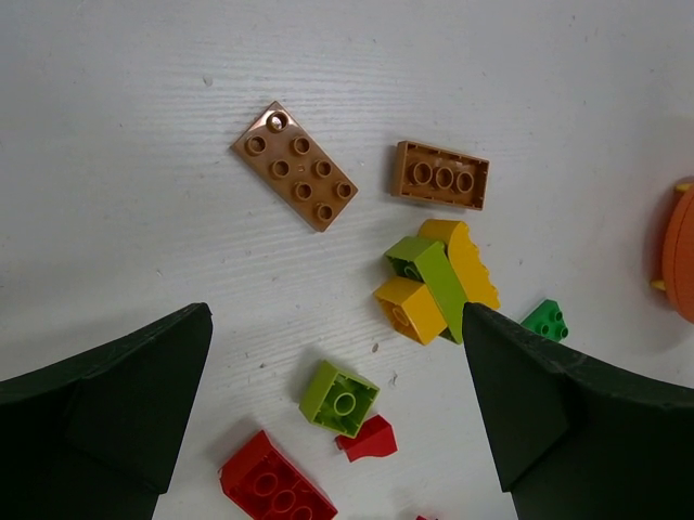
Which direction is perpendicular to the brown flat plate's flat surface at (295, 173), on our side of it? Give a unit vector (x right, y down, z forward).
(0.42, 0.14, -0.90)
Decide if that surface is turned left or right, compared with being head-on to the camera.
right
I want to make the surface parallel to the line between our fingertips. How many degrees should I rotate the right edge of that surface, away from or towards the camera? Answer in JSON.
{"turn": "towards", "degrees": 25}
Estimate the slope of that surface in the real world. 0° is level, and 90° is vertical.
1 degree
